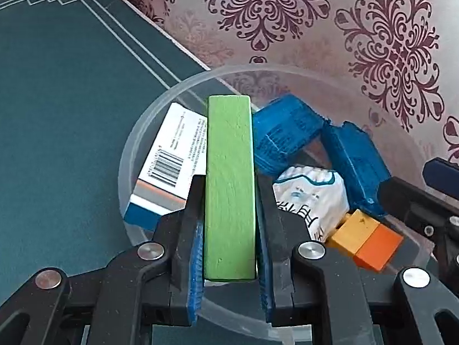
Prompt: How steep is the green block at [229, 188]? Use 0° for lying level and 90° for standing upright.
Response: 11 deg

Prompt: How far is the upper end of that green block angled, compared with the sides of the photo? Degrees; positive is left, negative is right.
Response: 1

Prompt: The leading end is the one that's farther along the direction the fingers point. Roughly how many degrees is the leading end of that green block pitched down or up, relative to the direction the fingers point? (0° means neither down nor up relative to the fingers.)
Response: 39 deg up

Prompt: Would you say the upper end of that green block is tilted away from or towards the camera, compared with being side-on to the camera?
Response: away from the camera

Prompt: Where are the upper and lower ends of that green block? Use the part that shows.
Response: [228, 95] and [231, 281]

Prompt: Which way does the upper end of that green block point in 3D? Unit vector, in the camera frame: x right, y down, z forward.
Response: (-0.01, -0.92, 0.39)

